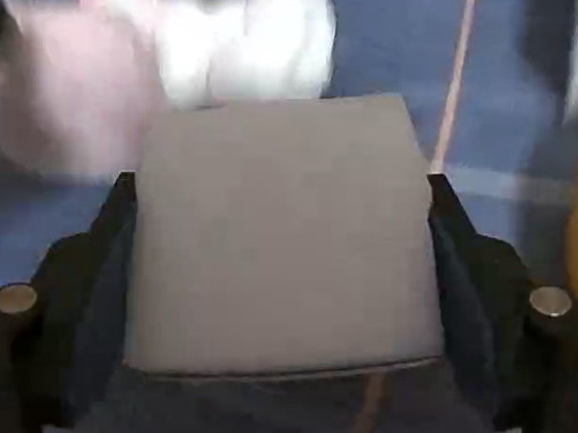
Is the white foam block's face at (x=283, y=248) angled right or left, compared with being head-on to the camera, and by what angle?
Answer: 4° left
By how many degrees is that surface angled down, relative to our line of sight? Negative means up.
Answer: -14
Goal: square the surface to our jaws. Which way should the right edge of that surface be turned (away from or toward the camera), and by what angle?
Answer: Turn it 4° away from the camera
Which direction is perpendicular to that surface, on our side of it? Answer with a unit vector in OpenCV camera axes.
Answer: [-0.05, -0.29, -0.95]
